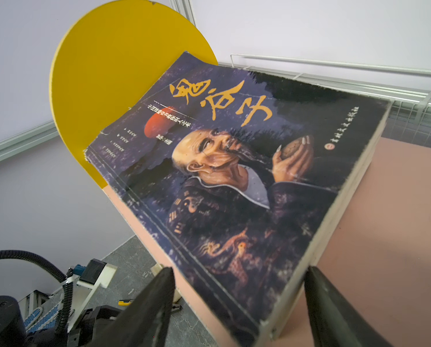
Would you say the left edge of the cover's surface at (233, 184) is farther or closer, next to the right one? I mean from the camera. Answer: Farther.
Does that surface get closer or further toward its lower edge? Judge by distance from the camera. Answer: Closer.
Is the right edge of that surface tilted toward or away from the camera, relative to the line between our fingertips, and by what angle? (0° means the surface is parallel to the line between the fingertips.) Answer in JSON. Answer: {"direction": "toward", "degrees": 16}
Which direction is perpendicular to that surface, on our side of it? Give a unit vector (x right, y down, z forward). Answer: [-0.36, -0.56, -0.74]
